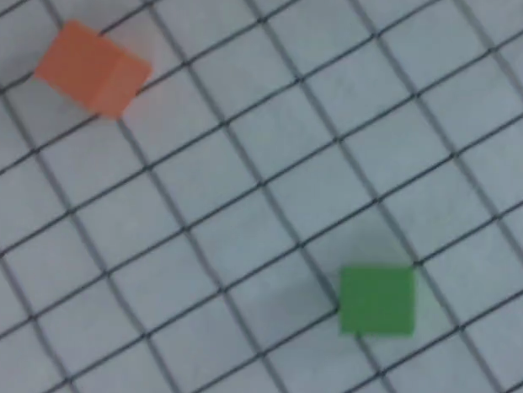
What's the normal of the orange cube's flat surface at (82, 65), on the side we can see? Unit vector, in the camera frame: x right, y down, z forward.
(-0.16, -0.15, -0.98)
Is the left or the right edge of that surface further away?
left
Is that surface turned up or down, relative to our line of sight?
up
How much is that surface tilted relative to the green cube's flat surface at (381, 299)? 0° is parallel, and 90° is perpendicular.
8 degrees
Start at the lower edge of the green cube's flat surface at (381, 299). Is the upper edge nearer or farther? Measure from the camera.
farther
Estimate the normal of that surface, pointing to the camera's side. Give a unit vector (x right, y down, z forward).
(-0.20, -0.28, -0.94)
